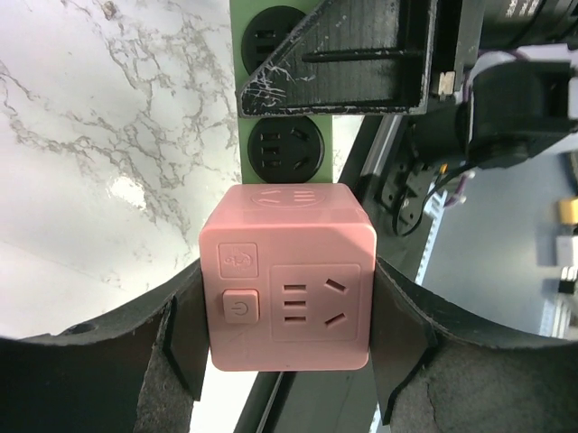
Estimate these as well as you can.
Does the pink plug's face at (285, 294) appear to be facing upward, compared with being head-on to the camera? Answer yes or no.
No

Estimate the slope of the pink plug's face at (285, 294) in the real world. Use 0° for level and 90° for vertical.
37°

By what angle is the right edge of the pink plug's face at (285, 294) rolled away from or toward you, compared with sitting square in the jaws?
1° away from me

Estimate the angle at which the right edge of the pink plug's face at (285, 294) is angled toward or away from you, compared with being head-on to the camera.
0°

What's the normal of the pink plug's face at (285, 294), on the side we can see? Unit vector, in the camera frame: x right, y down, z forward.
(0.00, 0.23, -0.97)

